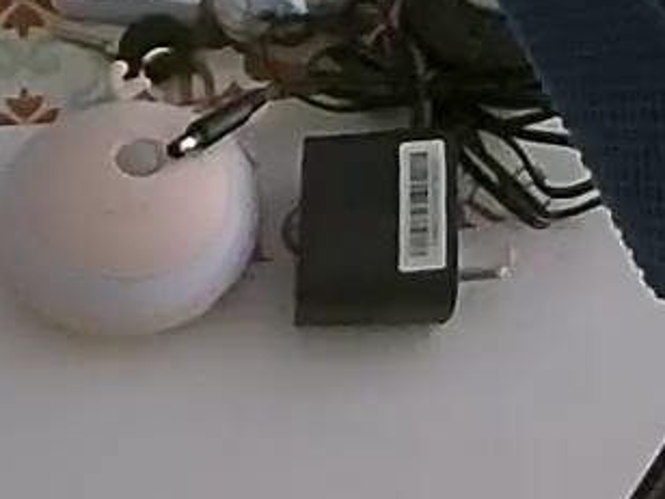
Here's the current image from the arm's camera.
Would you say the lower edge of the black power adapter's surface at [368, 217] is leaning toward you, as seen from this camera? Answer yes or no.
Yes.

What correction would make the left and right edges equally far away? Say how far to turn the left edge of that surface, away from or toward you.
Turn it away from me by 1 degree.

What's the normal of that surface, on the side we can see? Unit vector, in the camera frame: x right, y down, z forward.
[0.00, -0.31, -0.95]

